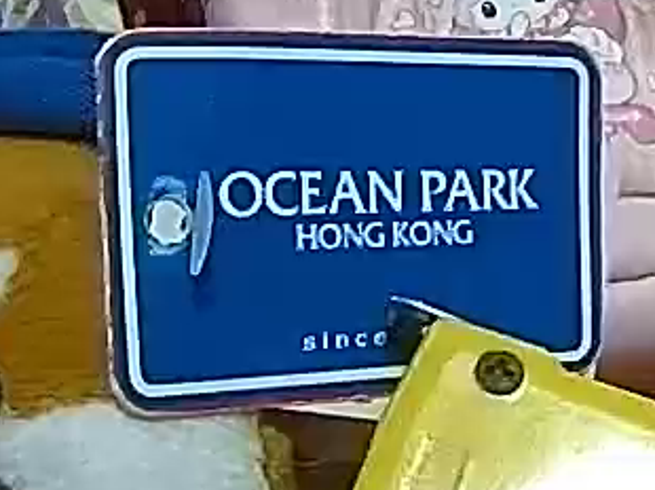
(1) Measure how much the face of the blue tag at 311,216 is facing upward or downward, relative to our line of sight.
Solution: 11° up.
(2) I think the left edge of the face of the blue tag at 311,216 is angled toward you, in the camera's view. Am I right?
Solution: Yes.
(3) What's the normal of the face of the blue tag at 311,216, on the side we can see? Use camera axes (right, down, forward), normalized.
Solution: x=0.40, y=-0.15, z=-0.90
